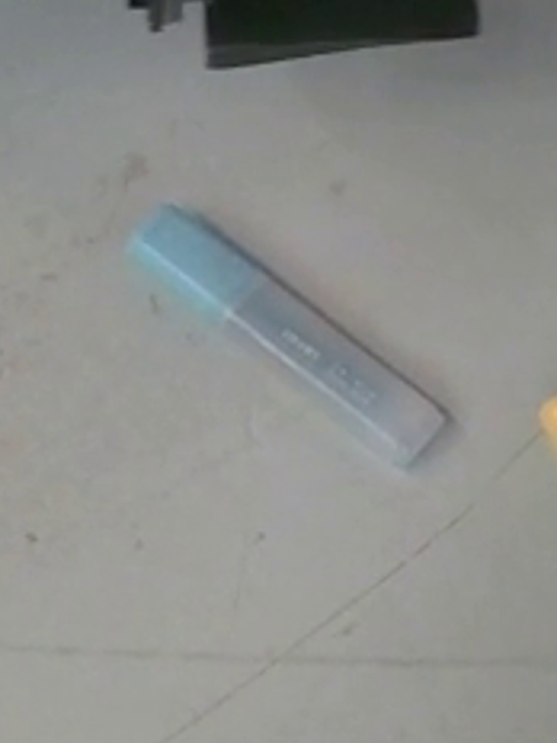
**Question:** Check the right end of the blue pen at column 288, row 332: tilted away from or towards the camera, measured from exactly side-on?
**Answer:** Towards

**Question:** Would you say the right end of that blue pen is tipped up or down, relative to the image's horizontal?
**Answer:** Down

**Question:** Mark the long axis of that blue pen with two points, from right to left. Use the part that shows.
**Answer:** column 430, row 444 and column 145, row 219

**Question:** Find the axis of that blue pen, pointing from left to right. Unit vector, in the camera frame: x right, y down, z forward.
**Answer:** (0.76, 0.61, -0.21)

